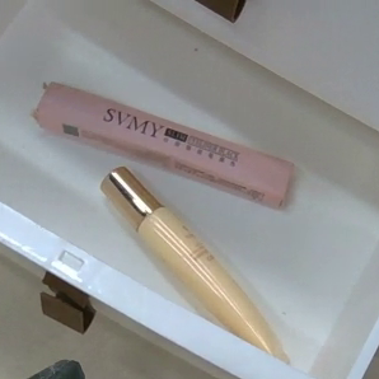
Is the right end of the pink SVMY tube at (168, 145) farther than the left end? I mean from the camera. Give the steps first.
Ends: right (288, 187); left (37, 98)
Axis, left to right (right, down, forward): (0.94, 0.32, -0.10)
Result: no
